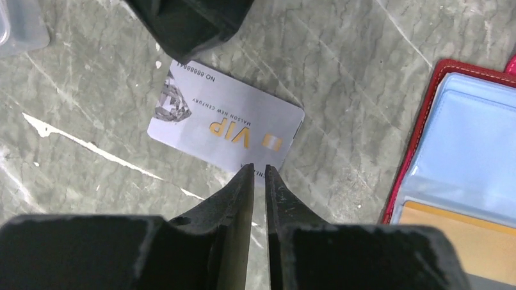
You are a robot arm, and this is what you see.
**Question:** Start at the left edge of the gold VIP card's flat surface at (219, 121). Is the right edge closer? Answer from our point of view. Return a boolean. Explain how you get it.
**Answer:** Normal (right, down, forward): (-0.08, 0.20, -0.98)
Result: True

